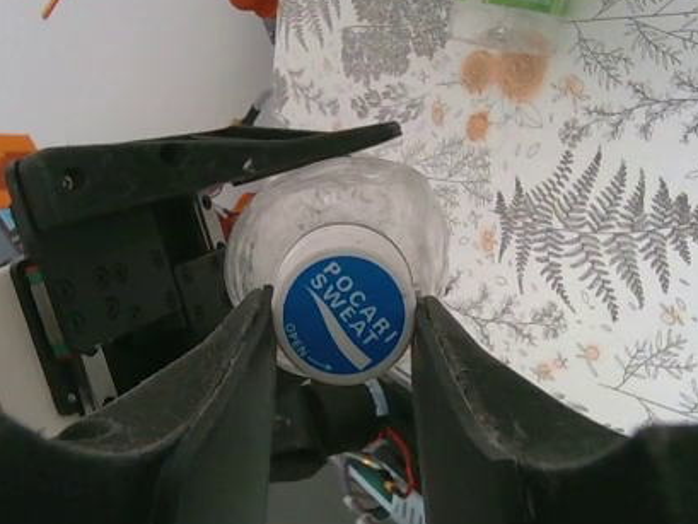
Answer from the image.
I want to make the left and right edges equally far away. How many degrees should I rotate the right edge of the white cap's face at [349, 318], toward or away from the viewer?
0 deg.
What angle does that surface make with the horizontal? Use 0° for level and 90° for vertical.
57 deg.
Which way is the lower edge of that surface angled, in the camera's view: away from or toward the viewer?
Away from the viewer.
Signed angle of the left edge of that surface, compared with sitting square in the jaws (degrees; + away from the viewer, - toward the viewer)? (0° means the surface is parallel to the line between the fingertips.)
0
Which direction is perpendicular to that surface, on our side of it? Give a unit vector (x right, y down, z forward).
x=0.00, y=0.26, z=-0.97
